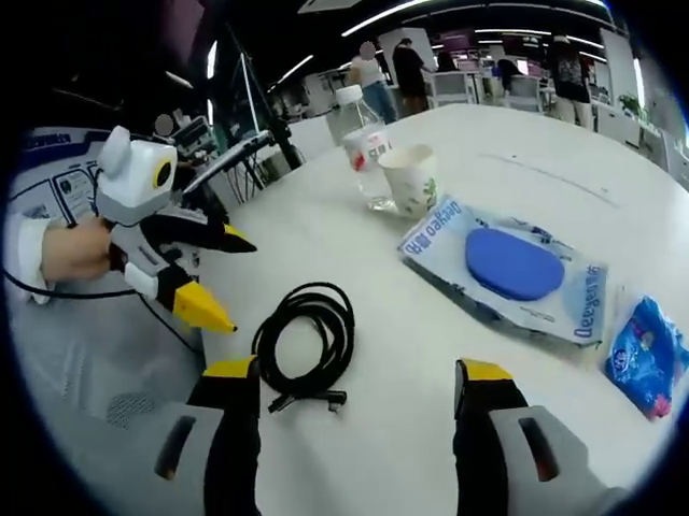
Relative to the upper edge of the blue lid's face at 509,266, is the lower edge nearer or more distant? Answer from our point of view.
nearer
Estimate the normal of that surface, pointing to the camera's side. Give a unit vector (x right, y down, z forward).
x=-0.32, y=-0.71, z=-0.63
